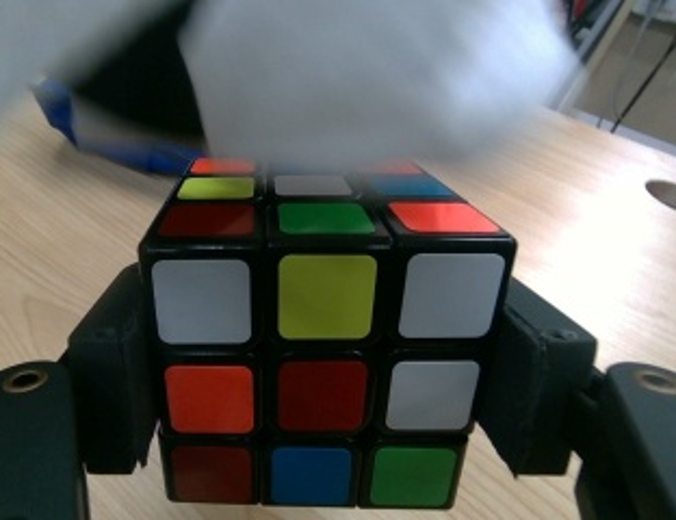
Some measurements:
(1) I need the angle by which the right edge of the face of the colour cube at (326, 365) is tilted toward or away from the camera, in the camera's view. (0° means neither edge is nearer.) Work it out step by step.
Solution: Normal (right, down, forward): x=0.15, y=0.35, z=-0.92
Result: away from the camera by 9 degrees
